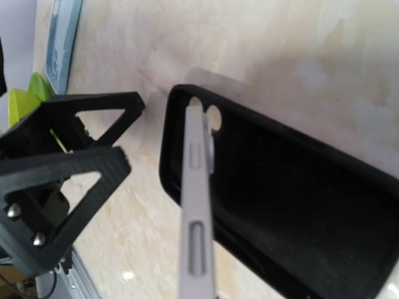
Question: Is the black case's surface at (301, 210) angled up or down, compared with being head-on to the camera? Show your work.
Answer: Normal (right, down, forward): [-0.77, 0.12, -0.62]
Result: Down.

